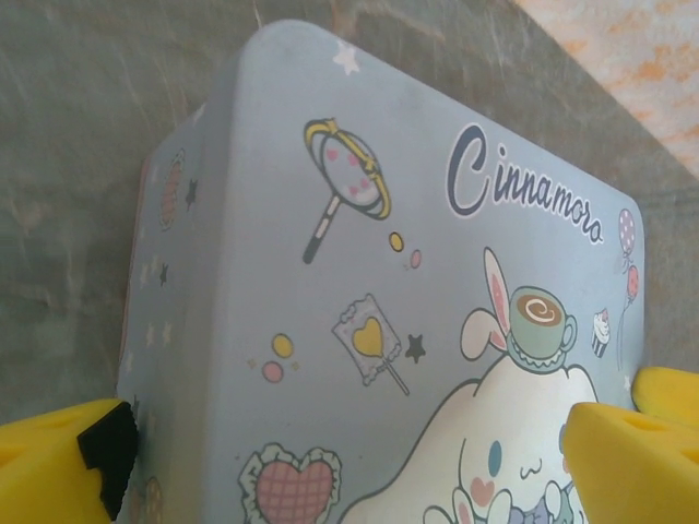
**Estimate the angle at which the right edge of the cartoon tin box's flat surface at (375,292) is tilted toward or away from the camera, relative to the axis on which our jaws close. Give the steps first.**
Normal (right, down, forward): x=0.59, y=-0.04, z=-0.80
Line between the fingertips: x=1.00, y=-0.02, z=-0.01
Result: 37 degrees away

